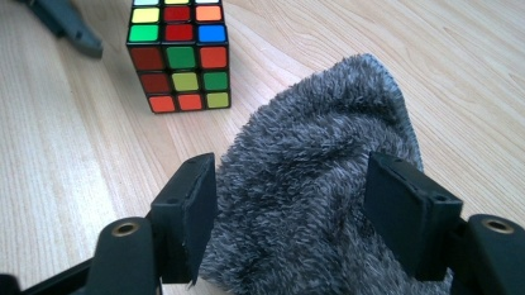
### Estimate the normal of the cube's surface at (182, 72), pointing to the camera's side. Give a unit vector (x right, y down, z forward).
[0.17, 0.81, -0.56]

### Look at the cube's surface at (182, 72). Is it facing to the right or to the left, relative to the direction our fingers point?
To the right

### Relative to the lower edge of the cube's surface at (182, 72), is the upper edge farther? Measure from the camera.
No

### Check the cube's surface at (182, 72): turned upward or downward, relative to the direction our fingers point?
Downward

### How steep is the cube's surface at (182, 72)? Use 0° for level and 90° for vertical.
88 degrees

